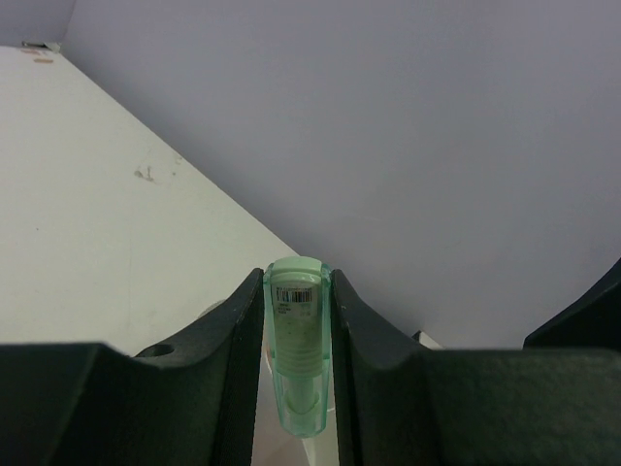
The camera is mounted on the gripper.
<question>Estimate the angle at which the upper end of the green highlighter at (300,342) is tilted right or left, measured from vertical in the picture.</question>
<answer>2° left</answer>
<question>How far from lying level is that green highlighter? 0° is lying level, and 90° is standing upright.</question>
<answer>53°</answer>
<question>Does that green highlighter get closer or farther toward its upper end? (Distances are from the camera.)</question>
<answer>closer</answer>
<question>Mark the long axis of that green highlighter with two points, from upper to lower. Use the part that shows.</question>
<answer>(296,256) and (304,438)</answer>
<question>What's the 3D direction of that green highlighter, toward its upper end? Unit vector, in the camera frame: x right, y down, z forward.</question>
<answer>[-0.02, -0.92, -0.40]</answer>
